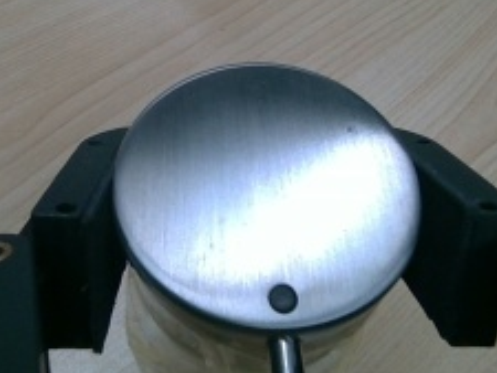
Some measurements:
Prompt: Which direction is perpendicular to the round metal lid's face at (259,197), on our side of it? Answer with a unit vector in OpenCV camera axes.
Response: (0.08, -0.51, -0.85)

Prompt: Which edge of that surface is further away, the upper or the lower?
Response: The upper edge

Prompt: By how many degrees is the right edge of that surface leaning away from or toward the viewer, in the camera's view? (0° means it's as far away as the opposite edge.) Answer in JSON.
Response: {"direction": "away", "degrees": 7}

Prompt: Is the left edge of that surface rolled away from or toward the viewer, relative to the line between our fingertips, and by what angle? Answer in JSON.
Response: {"direction": "none", "degrees": 0}

